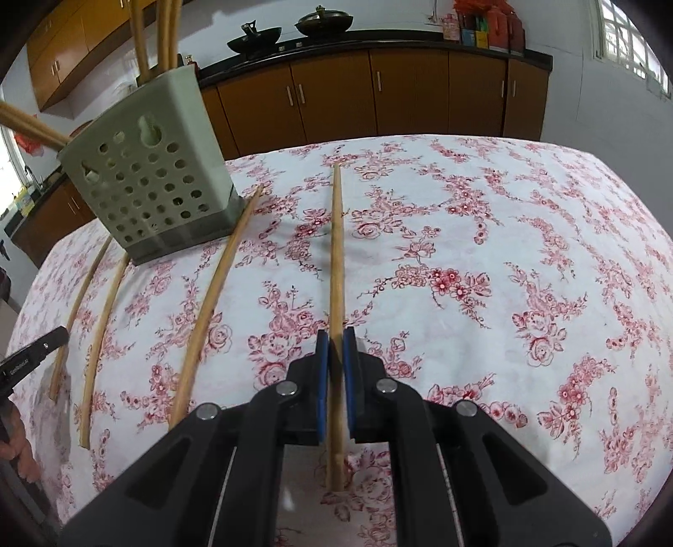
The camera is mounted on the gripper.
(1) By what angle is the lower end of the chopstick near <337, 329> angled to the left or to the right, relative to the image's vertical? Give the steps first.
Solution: Ends: lower <335, 491>; upper <337, 164>
Result: 0 degrees
